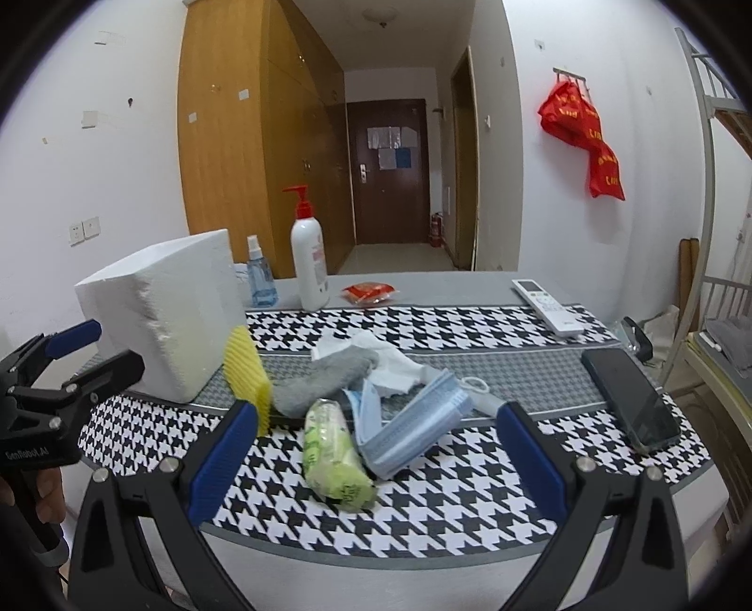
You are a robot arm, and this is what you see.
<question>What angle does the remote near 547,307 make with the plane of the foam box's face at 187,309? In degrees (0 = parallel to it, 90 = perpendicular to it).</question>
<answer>6°</answer>
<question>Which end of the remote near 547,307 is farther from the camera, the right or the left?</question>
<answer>left</answer>
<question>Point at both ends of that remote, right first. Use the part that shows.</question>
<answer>578,338 and 515,277</answer>
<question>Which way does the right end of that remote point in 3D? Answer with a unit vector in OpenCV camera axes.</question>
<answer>[-0.01, 0.44, -0.90]</answer>
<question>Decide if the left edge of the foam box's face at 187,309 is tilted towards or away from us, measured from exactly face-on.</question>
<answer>towards</answer>
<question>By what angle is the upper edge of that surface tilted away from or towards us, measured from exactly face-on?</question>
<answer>1° away</answer>
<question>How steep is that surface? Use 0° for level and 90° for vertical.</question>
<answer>89°</answer>
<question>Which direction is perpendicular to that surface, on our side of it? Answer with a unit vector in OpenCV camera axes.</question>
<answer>[0.99, 0.00, -0.12]</answer>
